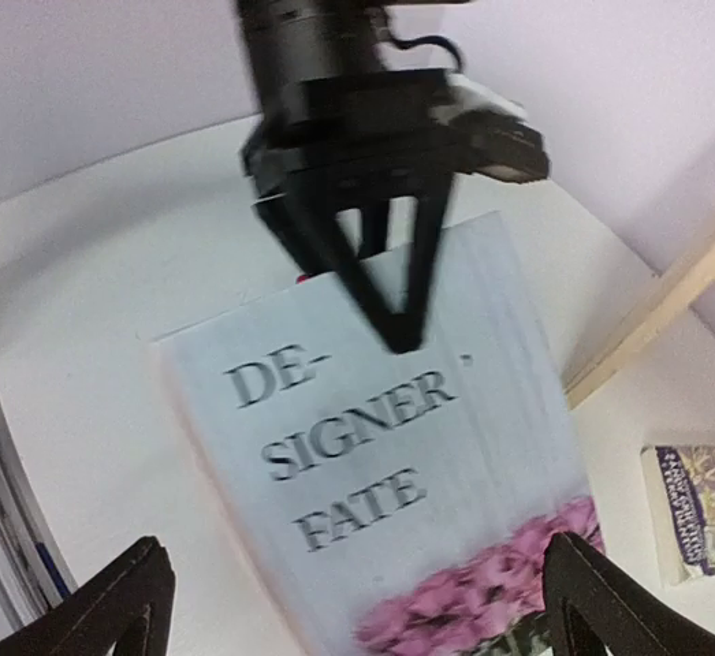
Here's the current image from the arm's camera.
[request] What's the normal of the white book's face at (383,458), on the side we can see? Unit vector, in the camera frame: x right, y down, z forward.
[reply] x=0.26, y=-0.07, z=-0.96
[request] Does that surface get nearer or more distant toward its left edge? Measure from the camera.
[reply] Nearer.
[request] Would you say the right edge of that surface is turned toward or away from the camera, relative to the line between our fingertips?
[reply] Away.
